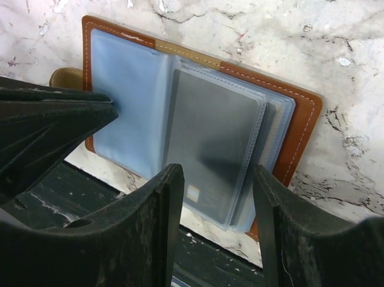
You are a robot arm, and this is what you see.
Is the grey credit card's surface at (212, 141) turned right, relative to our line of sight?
no
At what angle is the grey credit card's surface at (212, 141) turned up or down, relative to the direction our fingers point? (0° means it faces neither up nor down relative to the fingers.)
29° up
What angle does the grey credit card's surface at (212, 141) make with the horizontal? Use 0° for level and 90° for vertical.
3°
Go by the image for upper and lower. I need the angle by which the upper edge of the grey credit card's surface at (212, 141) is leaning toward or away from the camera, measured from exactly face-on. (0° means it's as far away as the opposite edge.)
23° toward
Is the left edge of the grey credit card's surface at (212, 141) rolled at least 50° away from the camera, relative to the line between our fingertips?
no
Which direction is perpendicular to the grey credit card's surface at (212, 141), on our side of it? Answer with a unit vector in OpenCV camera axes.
x=-0.54, y=0.35, z=-0.77
